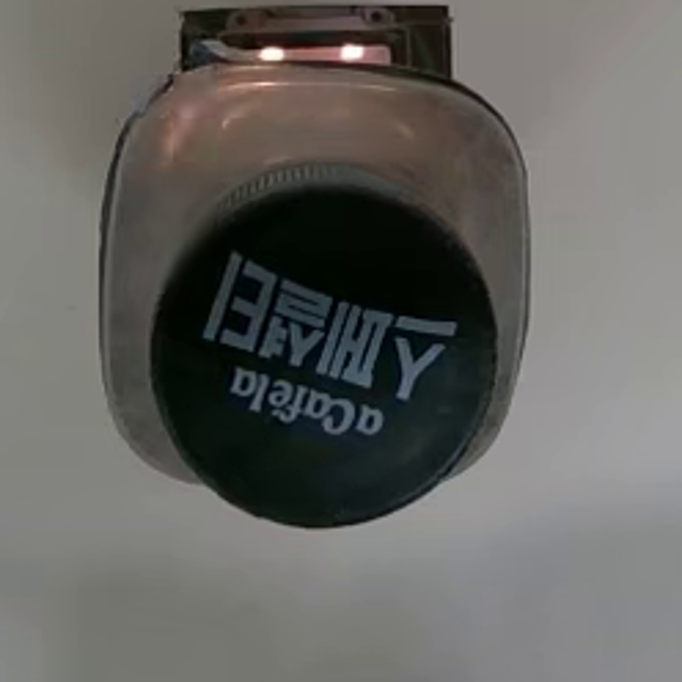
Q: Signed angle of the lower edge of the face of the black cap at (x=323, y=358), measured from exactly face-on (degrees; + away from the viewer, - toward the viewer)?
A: 19
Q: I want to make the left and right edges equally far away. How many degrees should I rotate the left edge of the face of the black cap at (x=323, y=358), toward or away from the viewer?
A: Turn it away from the viewer by 1 degree
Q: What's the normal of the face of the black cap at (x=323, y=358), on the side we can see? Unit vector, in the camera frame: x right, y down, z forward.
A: [0.03, 0.31, -0.95]
